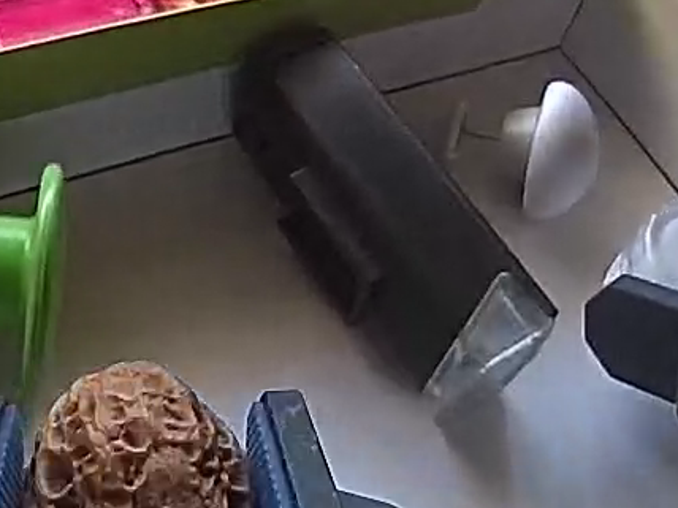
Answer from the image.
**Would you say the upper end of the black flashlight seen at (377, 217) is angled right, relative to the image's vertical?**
No

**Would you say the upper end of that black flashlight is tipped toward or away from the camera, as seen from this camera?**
Away

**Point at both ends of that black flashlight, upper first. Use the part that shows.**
(252, 44) and (497, 393)

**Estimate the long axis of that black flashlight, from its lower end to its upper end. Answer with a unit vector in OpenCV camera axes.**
(-0.53, -0.79, 0.30)

